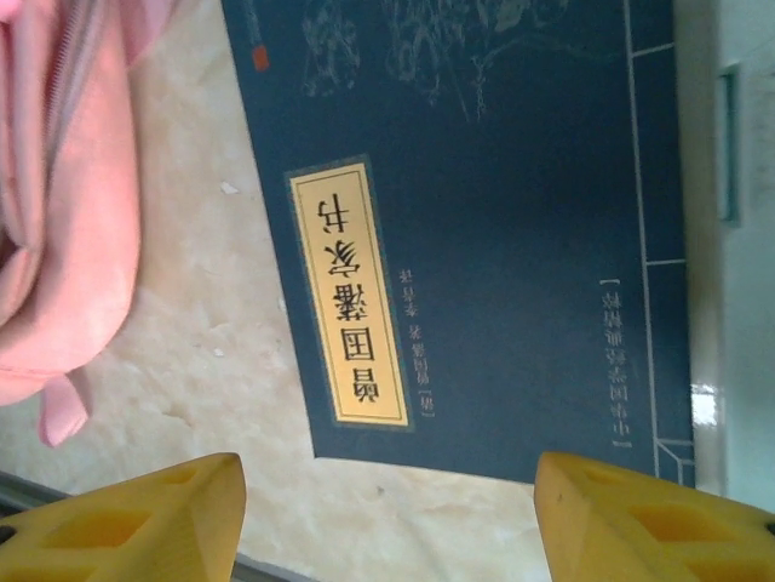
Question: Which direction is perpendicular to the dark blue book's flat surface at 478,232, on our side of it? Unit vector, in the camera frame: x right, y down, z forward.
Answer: x=-0.49, y=0.24, z=-0.84

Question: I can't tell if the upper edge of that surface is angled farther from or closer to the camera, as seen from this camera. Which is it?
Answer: closer

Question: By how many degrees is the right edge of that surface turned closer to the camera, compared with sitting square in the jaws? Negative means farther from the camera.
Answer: 30

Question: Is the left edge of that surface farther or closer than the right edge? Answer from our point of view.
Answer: farther

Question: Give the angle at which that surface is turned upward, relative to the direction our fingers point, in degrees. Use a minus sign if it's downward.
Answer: 9

